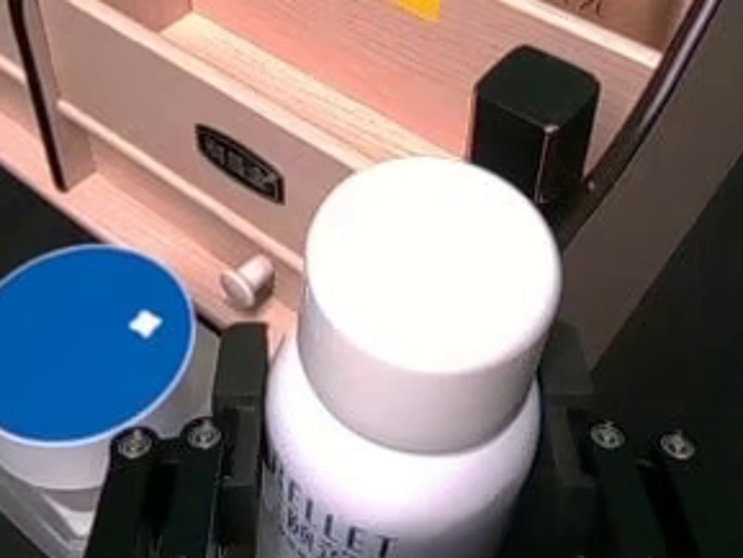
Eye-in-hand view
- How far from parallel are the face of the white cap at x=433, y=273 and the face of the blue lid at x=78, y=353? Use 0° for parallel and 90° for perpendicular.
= 5°
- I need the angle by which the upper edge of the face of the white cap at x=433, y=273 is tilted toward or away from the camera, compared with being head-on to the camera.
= Away by 36°
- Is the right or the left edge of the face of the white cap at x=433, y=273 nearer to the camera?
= Left
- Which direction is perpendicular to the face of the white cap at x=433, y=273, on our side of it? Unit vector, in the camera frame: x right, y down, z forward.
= (0.07, -0.58, -0.81)
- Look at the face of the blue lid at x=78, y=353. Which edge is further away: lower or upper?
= Upper
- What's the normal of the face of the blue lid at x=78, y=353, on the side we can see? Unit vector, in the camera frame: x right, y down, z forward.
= (-0.01, -0.61, -0.79)
